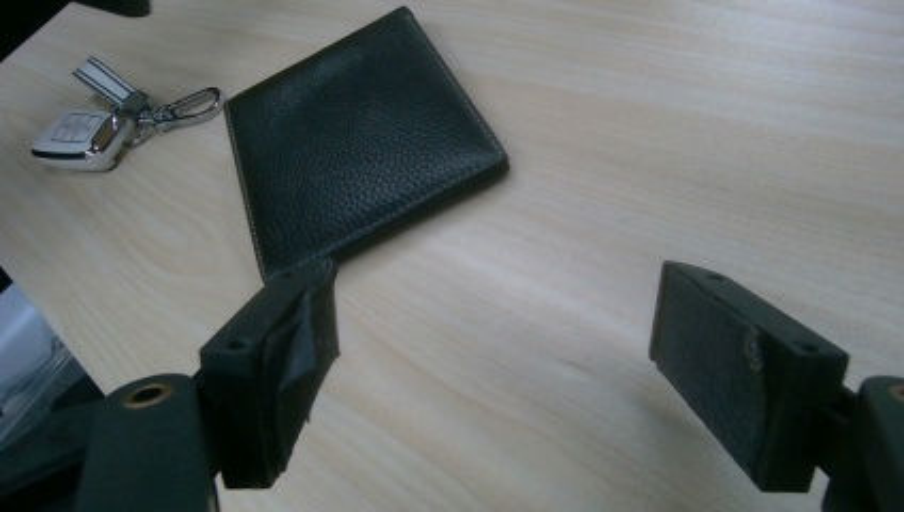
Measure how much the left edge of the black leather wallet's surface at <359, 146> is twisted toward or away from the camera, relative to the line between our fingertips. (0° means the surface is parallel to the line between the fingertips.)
17 degrees away.
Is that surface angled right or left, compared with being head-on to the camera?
Left.
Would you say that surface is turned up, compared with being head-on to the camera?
Yes.
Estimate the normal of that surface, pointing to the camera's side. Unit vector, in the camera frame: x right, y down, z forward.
x=-0.28, y=-0.43, z=-0.86
